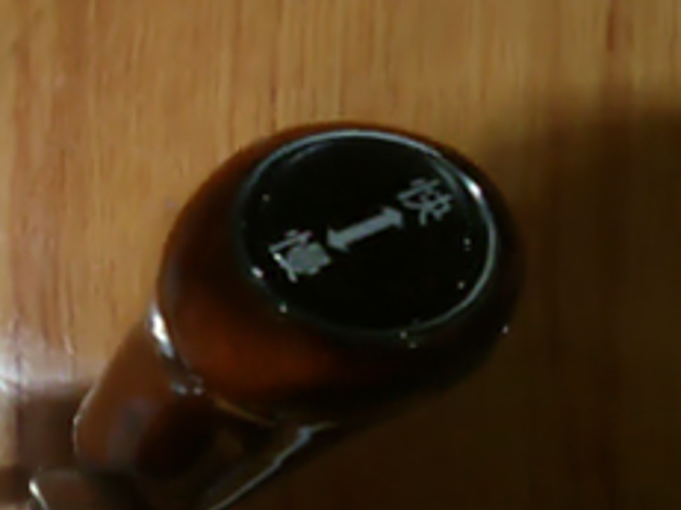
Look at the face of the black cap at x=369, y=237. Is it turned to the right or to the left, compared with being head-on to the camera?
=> Right
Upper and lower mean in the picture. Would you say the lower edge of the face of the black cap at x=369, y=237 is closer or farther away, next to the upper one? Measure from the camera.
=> Closer
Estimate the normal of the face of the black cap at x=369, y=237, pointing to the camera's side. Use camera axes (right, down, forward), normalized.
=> [0.35, -0.49, -0.80]
